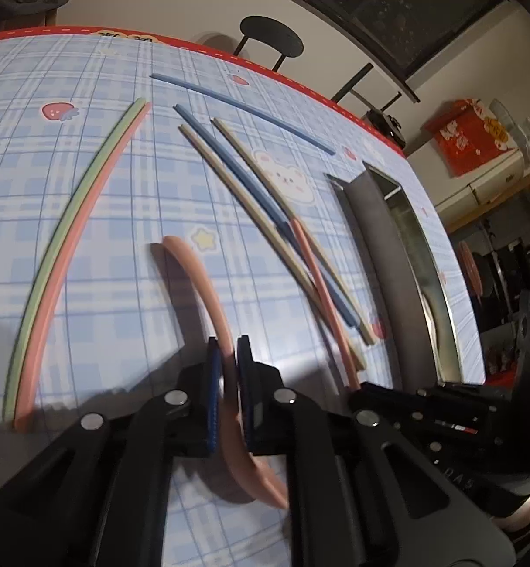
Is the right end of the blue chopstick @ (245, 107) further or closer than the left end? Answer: further
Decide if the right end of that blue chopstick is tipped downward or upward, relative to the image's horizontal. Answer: down
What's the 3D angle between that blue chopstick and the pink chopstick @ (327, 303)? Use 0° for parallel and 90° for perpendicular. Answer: 68°
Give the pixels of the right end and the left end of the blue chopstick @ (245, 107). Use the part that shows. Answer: (335, 154) and (150, 74)
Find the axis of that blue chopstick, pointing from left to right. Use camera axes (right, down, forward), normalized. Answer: (0.83, 0.17, 0.53)
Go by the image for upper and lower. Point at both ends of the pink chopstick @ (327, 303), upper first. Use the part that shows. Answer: (292, 218) and (356, 390)
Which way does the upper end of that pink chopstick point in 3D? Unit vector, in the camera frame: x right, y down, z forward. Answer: (-0.35, -0.92, 0.14)
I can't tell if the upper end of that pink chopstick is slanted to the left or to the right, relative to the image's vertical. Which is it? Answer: left
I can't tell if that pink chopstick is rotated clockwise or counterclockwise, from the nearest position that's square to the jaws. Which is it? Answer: CCW
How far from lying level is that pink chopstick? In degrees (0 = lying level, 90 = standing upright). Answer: 1°
